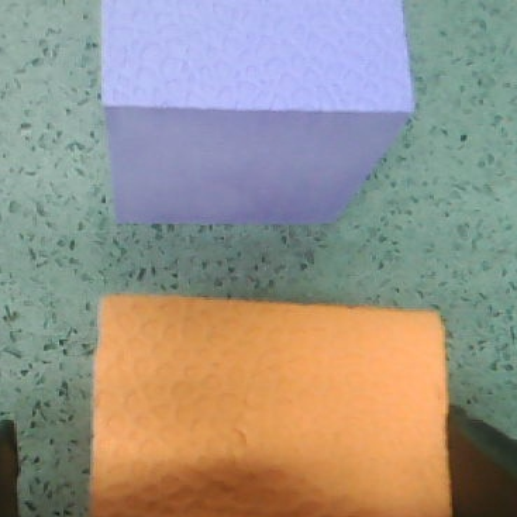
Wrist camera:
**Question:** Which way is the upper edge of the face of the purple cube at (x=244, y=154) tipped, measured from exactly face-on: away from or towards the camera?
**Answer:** Towards the camera

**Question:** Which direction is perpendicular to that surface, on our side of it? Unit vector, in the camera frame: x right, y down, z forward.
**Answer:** [0.04, 0.94, -0.33]

